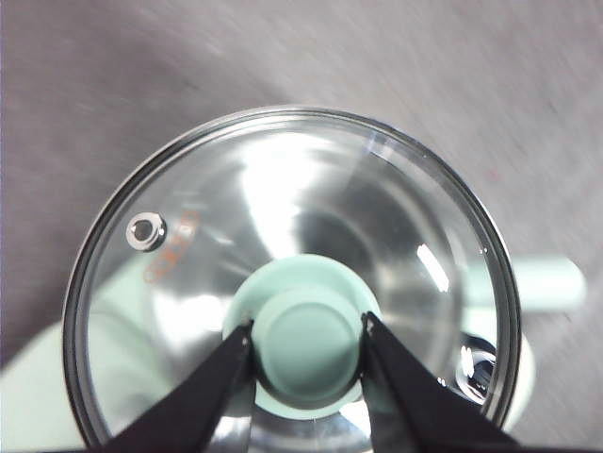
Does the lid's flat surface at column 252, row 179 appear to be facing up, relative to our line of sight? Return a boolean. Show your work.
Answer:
Normal (right, down, forward): (0.08, -0.10, -0.99)
Result: true
